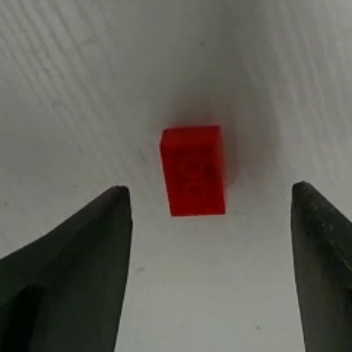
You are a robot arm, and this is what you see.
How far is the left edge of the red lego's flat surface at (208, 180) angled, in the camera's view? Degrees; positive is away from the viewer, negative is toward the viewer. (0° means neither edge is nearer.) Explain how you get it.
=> Normal (right, down, forward): x=-0.14, y=0.45, z=-0.88
Result: 6
